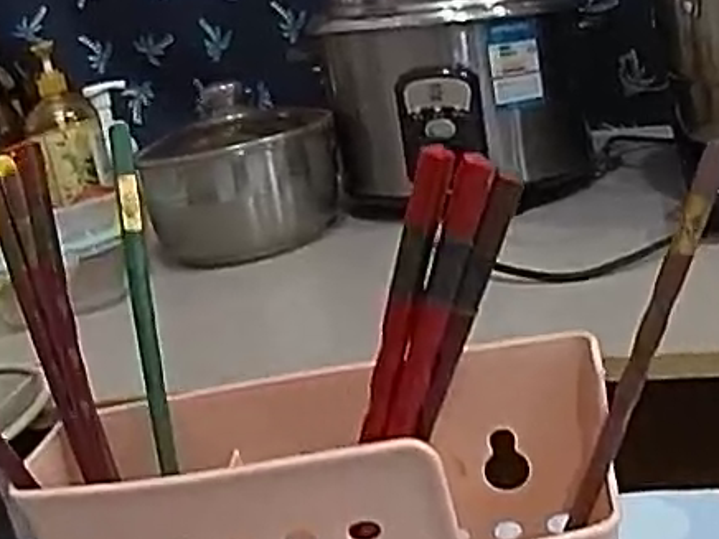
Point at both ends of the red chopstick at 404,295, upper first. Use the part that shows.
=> 439,147 and 370,444
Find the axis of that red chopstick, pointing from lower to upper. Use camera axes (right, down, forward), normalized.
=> x=0.18, y=-0.91, z=-0.37
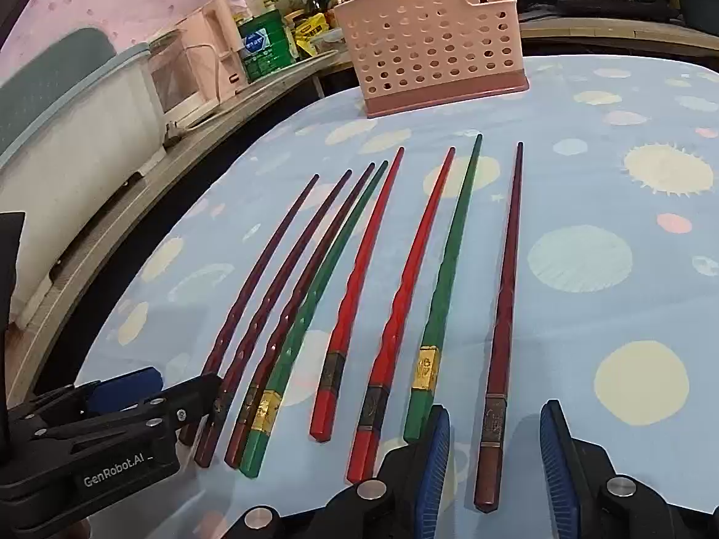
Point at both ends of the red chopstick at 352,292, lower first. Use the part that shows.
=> 318,441 and 402,147
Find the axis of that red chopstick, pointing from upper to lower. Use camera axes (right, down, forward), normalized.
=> x=-0.20, y=0.68, z=-0.71
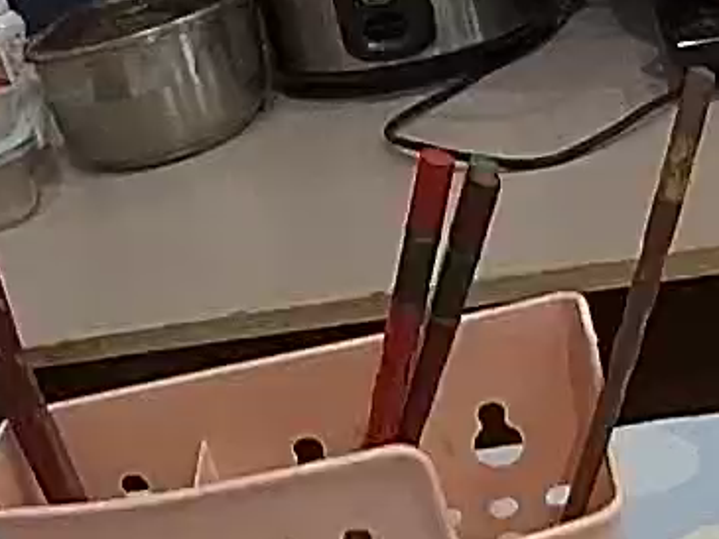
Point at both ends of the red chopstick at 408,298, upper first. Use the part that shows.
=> 439,150 and 375,446
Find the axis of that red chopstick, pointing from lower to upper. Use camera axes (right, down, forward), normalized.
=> x=0.17, y=-0.88, z=-0.45
